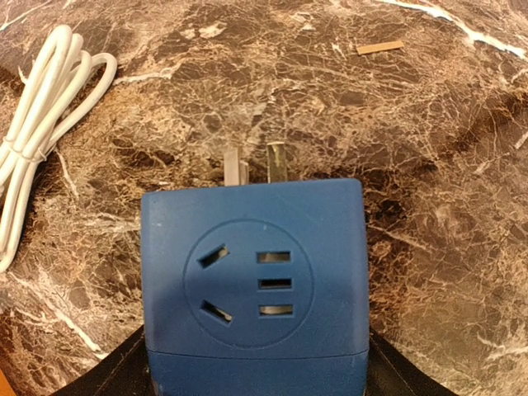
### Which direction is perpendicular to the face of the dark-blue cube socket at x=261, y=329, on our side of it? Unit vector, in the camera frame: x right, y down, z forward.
(-0.08, -0.12, -0.99)

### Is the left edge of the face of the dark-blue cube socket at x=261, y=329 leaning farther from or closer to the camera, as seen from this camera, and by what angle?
Farther by 6°.

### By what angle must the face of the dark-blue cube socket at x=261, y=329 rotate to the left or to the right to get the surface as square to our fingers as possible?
Turn it right by 7°.

